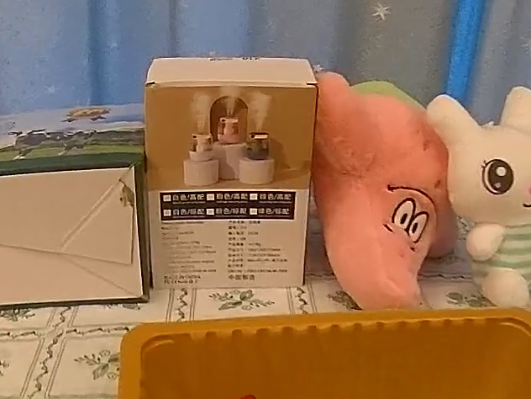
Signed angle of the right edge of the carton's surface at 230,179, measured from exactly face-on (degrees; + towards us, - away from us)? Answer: -1
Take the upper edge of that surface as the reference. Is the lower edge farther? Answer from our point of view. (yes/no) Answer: yes
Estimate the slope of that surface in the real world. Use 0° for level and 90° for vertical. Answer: 88 deg
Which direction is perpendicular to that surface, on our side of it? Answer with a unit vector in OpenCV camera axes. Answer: (0.06, 0.36, -0.93)
